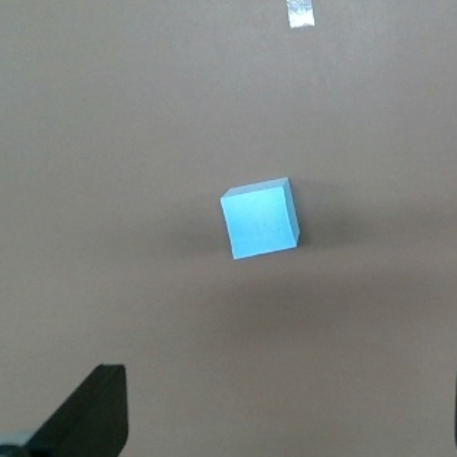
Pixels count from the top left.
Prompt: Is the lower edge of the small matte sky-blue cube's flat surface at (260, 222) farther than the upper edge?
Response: yes

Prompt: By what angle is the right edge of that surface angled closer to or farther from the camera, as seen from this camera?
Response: closer to the camera by 6 degrees

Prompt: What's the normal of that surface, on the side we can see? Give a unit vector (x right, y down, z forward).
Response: x=-0.16, y=0.21, z=-0.96

